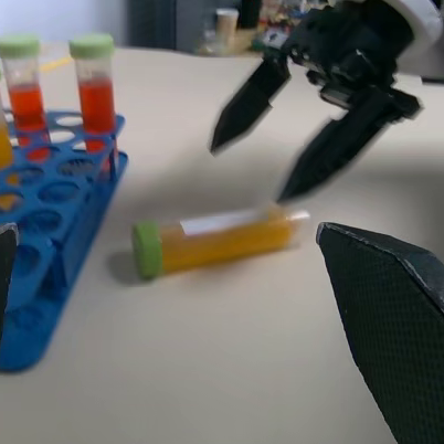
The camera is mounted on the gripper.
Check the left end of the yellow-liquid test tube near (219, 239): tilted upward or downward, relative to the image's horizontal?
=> Downward
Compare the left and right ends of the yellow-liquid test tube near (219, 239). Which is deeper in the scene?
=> The right end
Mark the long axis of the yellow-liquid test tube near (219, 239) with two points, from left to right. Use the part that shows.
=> (134, 253) and (310, 223)
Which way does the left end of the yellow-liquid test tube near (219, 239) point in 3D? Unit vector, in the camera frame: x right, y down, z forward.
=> (-0.90, 0.15, -0.40)
